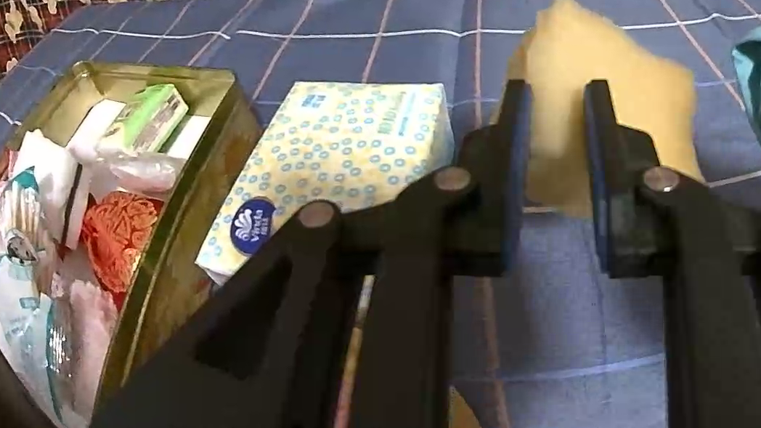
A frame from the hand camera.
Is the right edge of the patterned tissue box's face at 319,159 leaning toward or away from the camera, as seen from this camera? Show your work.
Normal (right, down, forward): x=-0.26, y=-0.57, z=-0.78
Result: toward the camera

